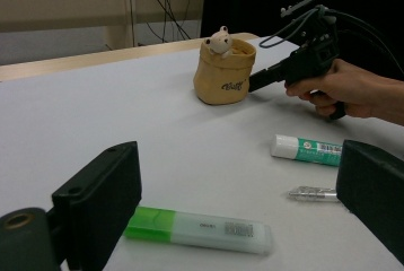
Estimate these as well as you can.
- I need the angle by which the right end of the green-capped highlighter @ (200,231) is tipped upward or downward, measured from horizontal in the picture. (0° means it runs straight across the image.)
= 8 degrees down
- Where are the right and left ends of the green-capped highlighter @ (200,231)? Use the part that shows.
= (272,240) and (126,221)
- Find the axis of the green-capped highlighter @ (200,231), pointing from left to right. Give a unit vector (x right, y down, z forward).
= [0.99, 0.15, -0.02]
